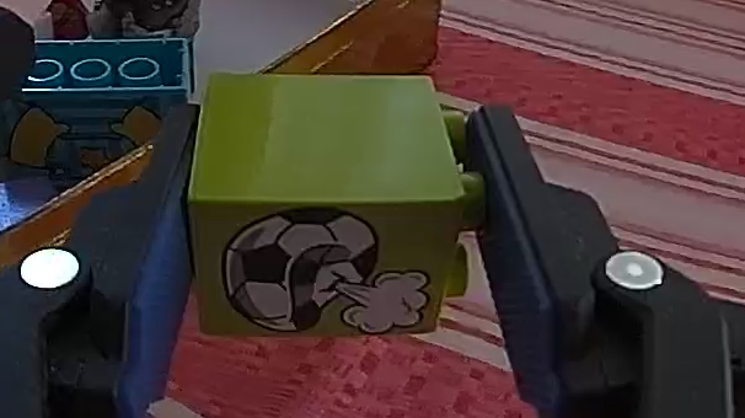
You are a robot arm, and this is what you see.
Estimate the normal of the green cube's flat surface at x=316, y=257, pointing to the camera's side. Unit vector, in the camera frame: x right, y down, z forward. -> [0.10, 0.59, -0.80]
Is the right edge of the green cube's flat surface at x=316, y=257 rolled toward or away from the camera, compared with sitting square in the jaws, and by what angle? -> Away by 3°
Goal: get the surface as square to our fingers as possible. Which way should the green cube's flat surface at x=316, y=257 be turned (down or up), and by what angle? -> 0°
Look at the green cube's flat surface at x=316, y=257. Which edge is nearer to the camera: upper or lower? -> Upper
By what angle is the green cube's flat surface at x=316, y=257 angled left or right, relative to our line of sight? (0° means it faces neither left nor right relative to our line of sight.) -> Right by 3°
